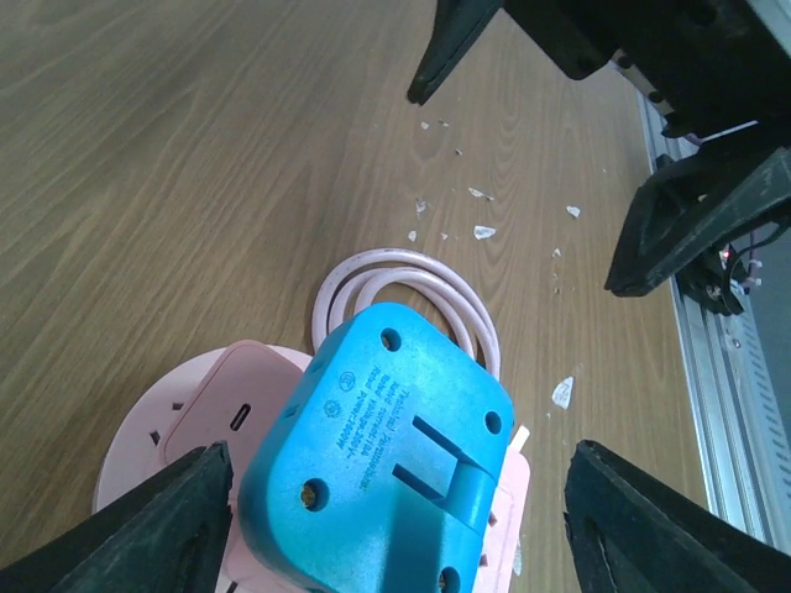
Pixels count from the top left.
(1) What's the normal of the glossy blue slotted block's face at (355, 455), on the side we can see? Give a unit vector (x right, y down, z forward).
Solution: x=0.57, y=-0.44, z=-0.70
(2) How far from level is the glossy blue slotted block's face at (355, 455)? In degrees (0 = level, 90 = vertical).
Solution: 5 deg
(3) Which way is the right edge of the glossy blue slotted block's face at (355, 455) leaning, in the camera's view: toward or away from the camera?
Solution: away
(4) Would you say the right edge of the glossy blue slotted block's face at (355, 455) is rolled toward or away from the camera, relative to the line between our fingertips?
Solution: away
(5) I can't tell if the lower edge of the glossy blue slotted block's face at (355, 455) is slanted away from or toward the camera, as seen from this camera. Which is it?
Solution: toward
